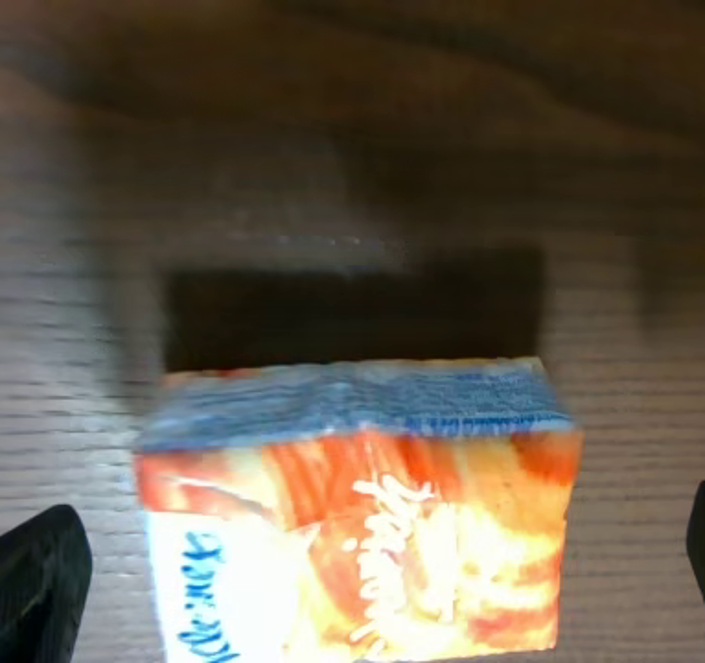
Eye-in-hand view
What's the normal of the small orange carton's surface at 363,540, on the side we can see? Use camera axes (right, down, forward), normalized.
[0.05, 0.28, -0.96]
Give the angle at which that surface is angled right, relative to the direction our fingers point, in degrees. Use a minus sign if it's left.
5
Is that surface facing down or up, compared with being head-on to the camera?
down
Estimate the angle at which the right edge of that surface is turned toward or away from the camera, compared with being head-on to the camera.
5° away from the camera
